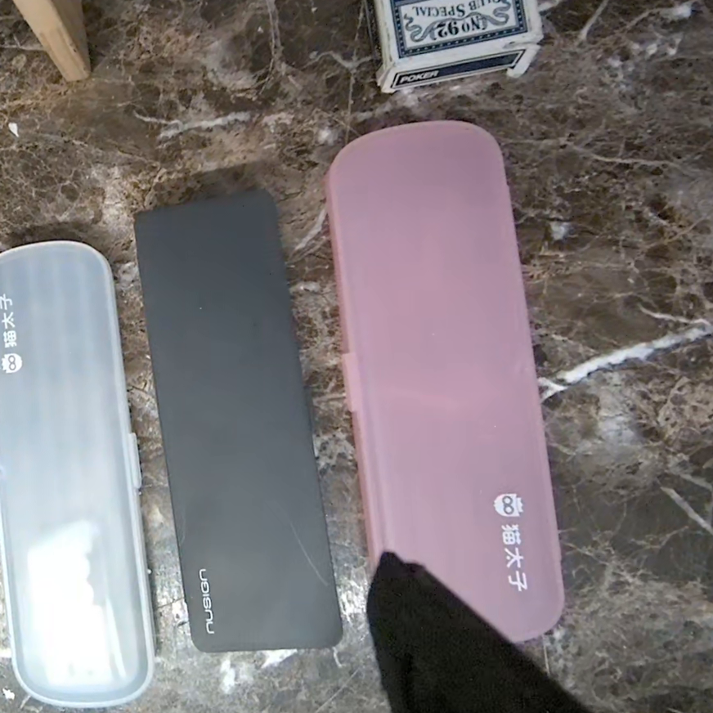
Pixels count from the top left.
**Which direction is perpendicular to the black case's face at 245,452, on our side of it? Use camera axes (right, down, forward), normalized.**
[0.23, 0.06, -0.97]

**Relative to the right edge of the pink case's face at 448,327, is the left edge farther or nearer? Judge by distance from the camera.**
Nearer.

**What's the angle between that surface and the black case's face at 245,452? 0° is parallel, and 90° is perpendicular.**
2°.

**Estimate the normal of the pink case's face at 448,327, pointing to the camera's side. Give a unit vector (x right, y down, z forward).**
[0.22, 0.09, -0.97]

